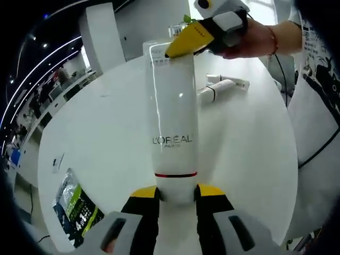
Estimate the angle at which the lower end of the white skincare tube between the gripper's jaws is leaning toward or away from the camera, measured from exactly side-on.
1° away
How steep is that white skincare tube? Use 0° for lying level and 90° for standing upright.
47°
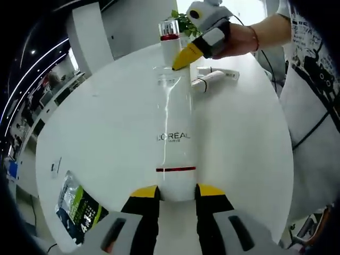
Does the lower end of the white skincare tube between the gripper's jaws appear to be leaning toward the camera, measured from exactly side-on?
Yes
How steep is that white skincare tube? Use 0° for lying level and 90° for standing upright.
20°
